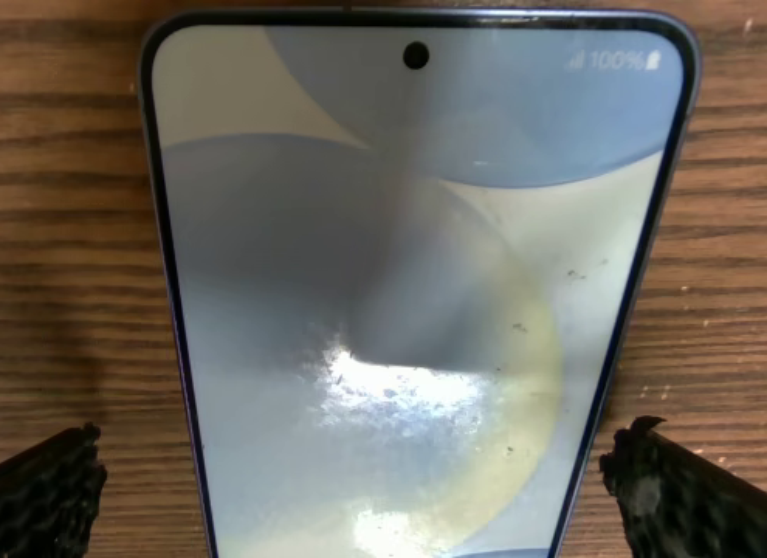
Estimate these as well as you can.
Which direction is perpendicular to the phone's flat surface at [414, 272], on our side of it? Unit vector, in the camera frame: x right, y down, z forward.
(0.05, 0.42, -0.91)
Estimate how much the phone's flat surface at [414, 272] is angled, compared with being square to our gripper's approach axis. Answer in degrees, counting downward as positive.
-1
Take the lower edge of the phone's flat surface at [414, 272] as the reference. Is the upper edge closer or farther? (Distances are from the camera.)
closer
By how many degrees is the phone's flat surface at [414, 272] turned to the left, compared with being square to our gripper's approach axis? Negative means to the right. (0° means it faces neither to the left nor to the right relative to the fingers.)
2
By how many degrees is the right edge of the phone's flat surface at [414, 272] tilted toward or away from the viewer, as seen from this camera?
6 degrees away from the viewer
